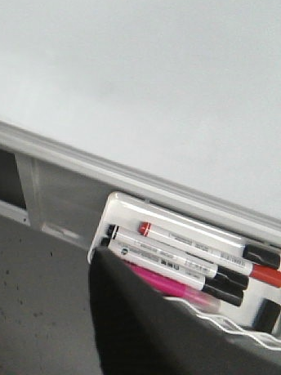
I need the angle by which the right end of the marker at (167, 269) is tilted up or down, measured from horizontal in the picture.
down by 23°
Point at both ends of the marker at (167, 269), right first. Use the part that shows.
(242, 300) and (101, 241)
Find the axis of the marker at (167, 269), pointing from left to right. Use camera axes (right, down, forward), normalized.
[0.93, 0.36, 0.06]
